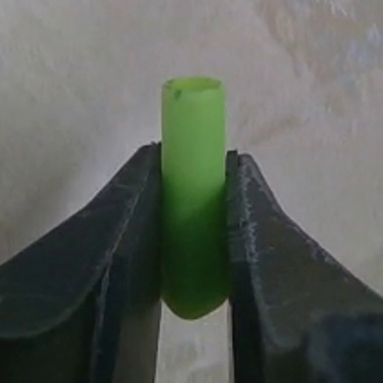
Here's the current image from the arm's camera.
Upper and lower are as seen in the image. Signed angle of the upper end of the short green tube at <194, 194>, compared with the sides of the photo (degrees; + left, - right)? 0
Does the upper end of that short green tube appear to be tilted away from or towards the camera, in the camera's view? towards
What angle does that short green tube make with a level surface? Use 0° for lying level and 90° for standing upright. 15 deg
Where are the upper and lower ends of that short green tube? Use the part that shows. <194, 77> and <195, 318>
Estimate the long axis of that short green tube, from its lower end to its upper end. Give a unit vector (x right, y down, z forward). x=-0.01, y=-0.93, z=-0.37
